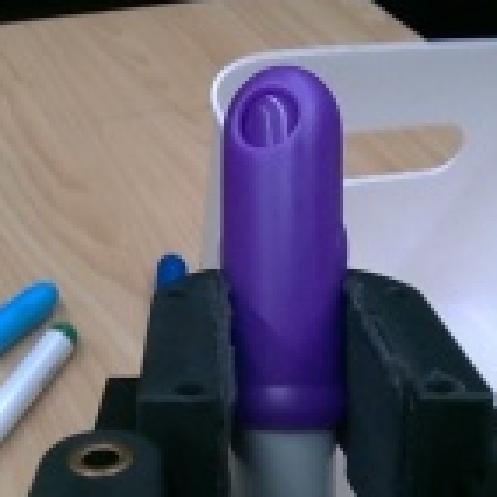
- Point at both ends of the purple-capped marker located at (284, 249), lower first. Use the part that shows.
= (288, 428) and (279, 67)
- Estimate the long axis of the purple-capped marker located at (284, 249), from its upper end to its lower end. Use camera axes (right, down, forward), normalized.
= x=0.02, y=0.98, z=-0.18
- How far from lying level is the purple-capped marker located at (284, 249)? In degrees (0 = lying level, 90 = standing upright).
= 38°.
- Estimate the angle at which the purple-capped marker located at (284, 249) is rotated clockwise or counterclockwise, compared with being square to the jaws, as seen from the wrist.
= 1° counterclockwise.
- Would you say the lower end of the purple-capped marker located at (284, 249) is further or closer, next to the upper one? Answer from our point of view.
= Closer.
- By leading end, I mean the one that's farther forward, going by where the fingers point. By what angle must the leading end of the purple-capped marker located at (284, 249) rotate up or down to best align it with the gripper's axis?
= Turn it 64° down.
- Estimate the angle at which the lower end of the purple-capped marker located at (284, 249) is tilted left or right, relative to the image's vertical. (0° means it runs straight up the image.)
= 2° right.
